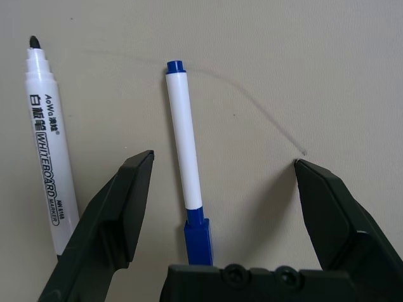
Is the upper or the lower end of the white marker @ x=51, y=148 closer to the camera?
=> The upper end.
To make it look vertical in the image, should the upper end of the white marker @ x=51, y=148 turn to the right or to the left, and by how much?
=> Turn it 10 degrees to the right.
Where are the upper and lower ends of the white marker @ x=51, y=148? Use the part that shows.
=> x=32, y=36 and x=69, y=252
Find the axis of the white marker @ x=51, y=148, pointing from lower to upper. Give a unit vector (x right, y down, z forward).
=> (-0.06, -0.98, -0.19)
